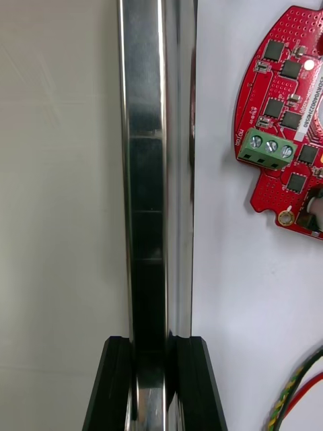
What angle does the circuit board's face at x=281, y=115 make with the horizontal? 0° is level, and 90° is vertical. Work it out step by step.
Normal (right, down, forward): (-0.04, 0.21, -0.98)
Up: (-0.05, 0.22, -0.97)
Result: 1°

